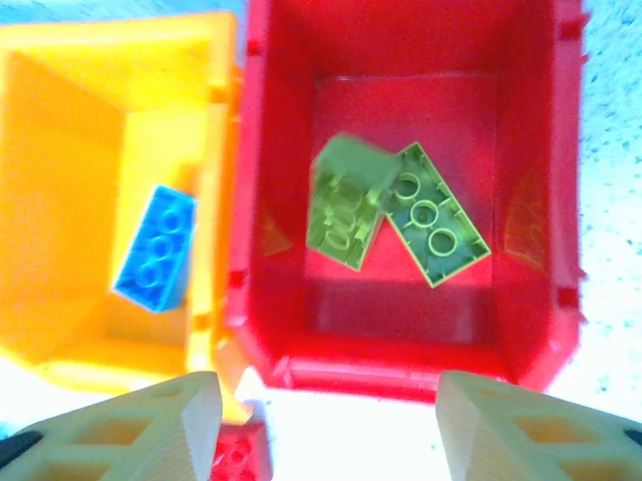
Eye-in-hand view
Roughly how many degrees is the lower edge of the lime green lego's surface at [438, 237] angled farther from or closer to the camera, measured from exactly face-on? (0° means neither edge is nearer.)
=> 5° closer
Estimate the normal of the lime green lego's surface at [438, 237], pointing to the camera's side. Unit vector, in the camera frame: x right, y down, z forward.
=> (-0.19, -0.09, -0.98)
